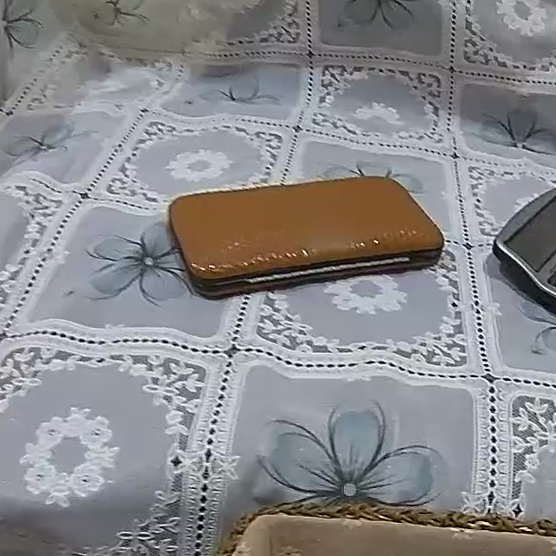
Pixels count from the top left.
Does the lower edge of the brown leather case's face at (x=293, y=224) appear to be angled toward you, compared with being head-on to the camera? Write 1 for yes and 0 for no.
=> 1
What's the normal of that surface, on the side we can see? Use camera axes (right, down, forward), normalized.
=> x=0.07, y=-0.76, z=-0.64
